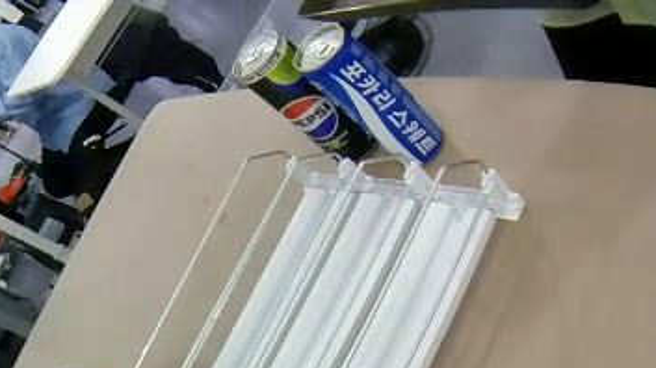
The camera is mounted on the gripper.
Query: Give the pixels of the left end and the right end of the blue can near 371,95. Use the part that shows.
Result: 307,36 and 432,158
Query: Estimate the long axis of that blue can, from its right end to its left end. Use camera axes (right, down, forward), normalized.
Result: [-0.66, -0.59, -0.46]
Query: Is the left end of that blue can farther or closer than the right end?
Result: closer
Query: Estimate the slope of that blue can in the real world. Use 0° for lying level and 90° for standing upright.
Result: 83 deg
